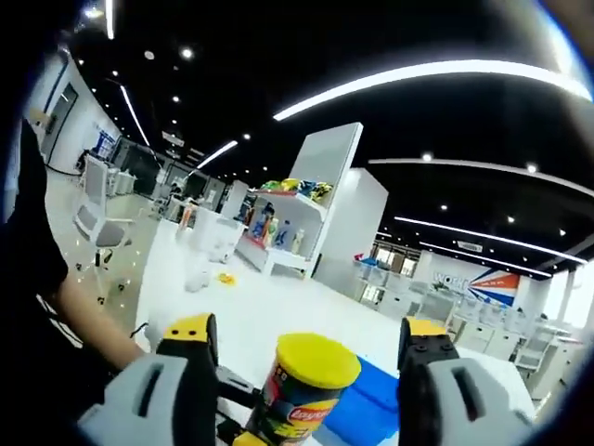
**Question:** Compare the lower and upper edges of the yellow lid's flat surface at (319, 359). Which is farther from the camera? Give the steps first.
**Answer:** Normal (right, down, forward): x=0.34, y=-0.94, z=0.01
Result: The upper edge

